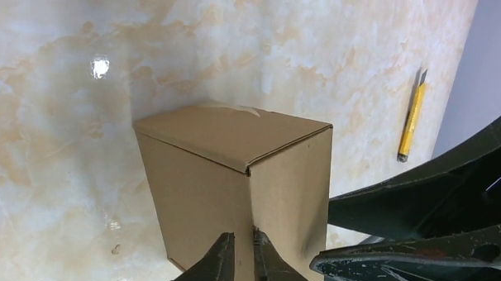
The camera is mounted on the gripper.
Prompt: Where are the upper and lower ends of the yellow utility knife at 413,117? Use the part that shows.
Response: 426,69 and 400,161

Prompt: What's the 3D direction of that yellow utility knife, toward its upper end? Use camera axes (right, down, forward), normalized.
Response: (0.09, -0.97, -0.23)

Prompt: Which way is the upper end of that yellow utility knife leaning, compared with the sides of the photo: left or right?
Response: right

